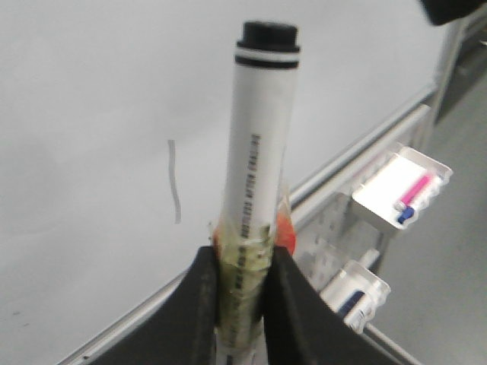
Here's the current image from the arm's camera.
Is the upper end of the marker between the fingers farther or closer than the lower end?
closer
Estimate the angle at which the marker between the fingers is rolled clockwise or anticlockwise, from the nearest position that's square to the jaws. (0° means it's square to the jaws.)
3° clockwise
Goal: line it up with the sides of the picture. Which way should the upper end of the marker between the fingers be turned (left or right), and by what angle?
turn it 6° left
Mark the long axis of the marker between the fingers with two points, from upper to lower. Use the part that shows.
(270,22) and (233,364)
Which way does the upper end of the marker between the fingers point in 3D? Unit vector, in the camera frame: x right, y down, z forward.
(0.09, -0.90, -0.42)
